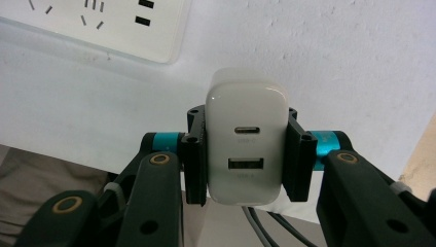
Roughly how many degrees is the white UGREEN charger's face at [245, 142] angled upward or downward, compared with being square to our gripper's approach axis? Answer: 2 degrees up
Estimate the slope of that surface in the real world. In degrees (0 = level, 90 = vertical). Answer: 1 degree
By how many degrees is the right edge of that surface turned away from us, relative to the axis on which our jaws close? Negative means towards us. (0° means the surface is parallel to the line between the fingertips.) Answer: 0
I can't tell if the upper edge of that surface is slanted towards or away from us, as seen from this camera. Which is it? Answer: Towards
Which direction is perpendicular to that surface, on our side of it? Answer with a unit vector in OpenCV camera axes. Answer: [0.01, 0.26, -0.96]
